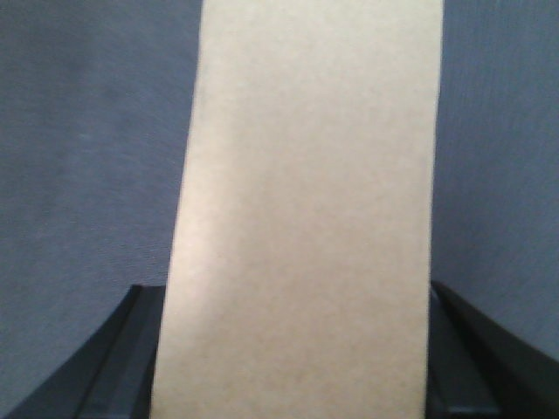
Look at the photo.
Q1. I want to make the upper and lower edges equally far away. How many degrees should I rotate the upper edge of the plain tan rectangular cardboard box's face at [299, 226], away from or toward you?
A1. Turn it 1 deg toward me

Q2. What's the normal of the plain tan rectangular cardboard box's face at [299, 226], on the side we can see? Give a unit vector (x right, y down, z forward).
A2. (-0.02, -0.06, -1.00)

